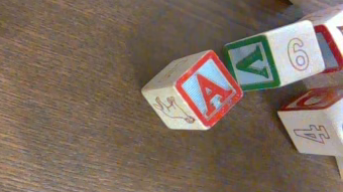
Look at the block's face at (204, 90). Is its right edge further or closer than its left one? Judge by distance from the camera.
further
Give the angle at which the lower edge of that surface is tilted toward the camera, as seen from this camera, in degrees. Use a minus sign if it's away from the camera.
7
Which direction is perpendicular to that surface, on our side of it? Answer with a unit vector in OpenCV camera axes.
[0.55, -0.08, -0.83]
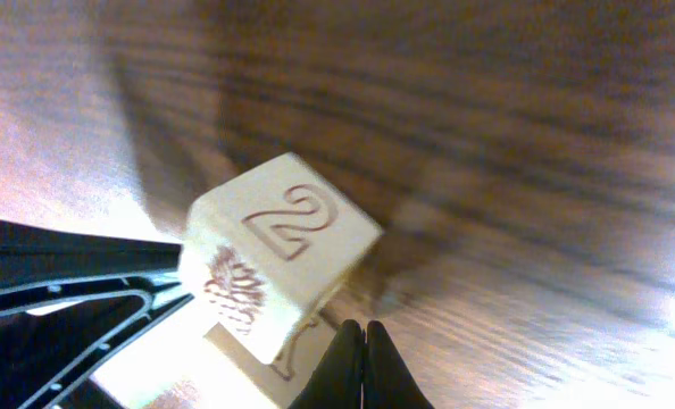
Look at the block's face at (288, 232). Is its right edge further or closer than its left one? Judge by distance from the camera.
further
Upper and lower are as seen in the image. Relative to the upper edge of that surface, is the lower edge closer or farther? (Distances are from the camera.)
closer
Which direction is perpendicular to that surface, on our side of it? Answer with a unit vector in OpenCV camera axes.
[0.34, -0.62, -0.71]
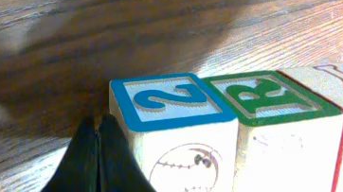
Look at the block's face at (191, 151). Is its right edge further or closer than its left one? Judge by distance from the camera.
further
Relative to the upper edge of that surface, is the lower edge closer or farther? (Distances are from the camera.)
farther
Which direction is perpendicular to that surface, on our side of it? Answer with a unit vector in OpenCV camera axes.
[0.36, 0.40, -0.84]
